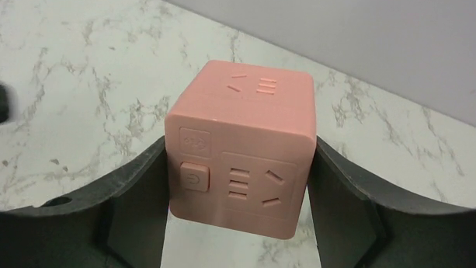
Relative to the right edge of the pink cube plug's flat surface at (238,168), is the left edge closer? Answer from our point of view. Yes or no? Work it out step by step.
Normal (right, down, forward): [-0.15, 0.52, -0.84]
Result: no
